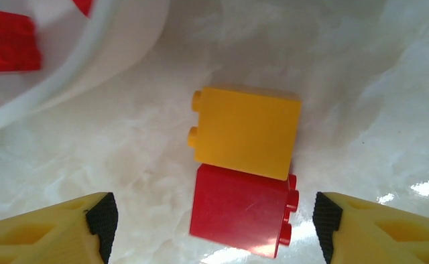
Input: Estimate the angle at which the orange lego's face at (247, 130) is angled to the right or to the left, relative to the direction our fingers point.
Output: 14 deg to the left
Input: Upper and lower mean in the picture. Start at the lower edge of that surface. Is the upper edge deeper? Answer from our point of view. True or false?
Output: False
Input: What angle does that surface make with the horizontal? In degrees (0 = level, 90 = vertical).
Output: 1 deg
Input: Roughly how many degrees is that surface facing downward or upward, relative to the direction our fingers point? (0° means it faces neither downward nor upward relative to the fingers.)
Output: 16 deg upward
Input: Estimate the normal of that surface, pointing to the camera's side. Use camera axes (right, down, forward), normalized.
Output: x=-0.23, y=0.25, z=-0.94
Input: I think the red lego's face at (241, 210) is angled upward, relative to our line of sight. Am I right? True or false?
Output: False
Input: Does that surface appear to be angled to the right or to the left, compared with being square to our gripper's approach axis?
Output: To the left
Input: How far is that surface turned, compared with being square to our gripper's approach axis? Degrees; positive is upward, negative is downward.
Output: 17
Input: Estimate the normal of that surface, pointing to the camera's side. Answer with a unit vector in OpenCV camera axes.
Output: x=-0.22, y=0.24, z=-0.95
